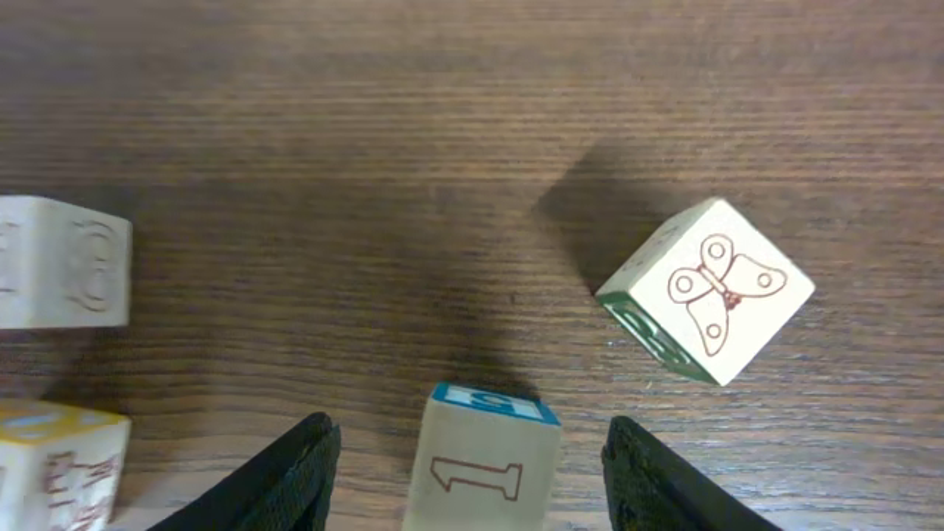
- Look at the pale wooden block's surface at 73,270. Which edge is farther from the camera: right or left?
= the right edge
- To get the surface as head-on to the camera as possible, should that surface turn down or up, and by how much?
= turn it 4 degrees up
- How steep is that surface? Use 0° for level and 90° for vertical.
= 87 degrees
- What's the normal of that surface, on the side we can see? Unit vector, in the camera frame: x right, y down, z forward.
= x=1.00, y=0.04, z=-0.07
